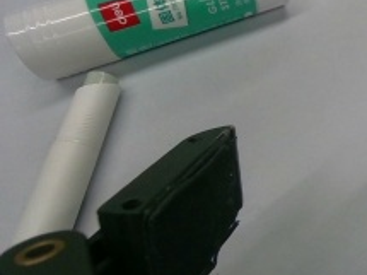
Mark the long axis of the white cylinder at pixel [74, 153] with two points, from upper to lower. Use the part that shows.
[105, 73] and [38, 243]
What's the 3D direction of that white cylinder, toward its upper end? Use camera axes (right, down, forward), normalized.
(0.20, -0.91, 0.36)
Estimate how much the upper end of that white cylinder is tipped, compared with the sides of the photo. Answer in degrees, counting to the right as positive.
21
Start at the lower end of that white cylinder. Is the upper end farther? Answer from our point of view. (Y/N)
Y
